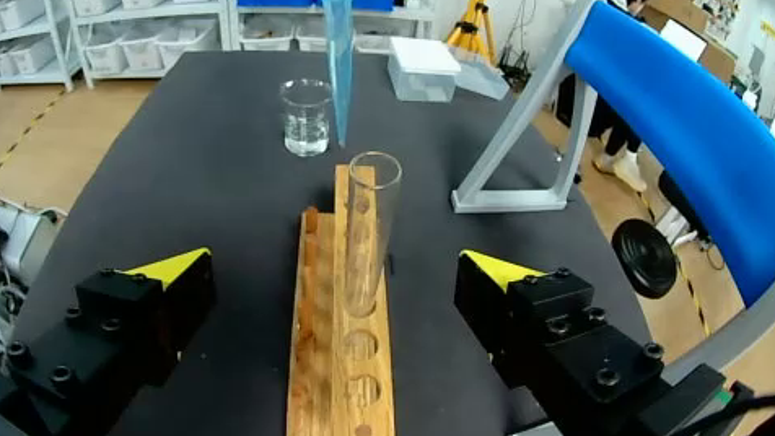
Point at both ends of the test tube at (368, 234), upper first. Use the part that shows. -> (376, 151) and (358, 316)
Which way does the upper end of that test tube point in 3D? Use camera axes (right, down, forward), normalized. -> x=0.10, y=-0.66, z=-0.75
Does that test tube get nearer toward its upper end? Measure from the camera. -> Yes
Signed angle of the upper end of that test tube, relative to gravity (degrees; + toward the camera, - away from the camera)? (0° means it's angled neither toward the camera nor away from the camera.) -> -2
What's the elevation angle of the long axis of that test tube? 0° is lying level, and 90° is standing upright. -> 87 deg
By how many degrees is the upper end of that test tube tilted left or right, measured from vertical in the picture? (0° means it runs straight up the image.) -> Right by 6 deg
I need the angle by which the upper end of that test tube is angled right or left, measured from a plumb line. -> Left by 3 deg
